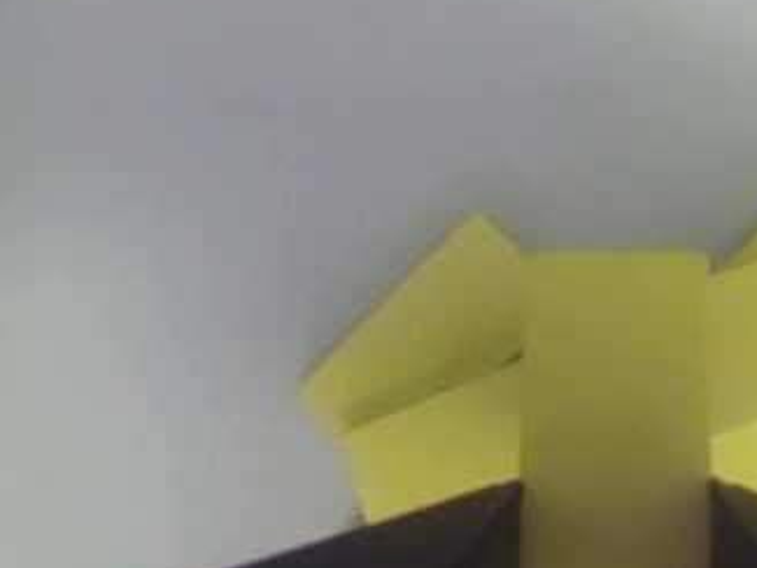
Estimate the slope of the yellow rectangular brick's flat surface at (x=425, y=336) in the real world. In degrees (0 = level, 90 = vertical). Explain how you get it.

Normal (right, down, forward): (-0.28, -0.21, -0.94)
Up: (-0.28, -0.23, -0.93)
Result: 1°

